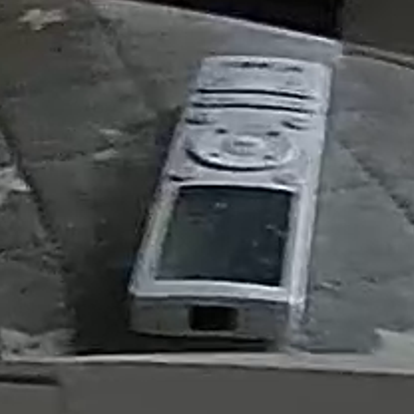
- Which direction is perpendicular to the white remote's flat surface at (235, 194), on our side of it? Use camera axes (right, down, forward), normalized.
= [0.06, -0.87, -0.48]
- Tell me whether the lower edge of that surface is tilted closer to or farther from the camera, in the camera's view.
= closer
